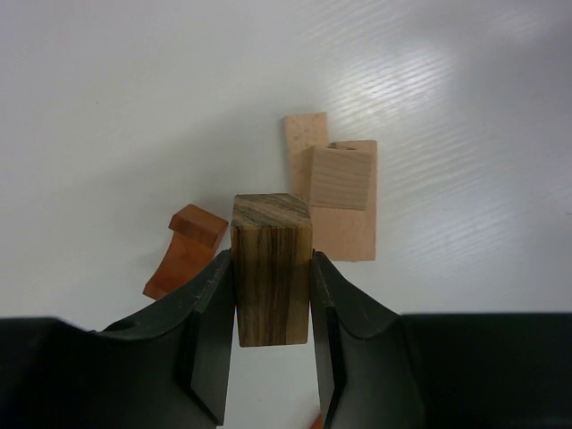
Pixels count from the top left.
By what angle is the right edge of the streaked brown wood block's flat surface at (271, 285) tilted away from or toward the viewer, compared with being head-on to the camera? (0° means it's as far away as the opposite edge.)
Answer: 3° away
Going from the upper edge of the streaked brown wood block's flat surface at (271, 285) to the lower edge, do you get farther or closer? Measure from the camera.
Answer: Farther
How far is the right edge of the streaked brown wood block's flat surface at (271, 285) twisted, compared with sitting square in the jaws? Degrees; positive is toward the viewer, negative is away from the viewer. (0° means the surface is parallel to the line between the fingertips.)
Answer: -5
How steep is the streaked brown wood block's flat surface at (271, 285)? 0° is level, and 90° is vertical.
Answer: 11°
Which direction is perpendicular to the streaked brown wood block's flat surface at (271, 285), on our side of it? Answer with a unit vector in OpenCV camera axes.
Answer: x=0.08, y=0.35, z=-0.93
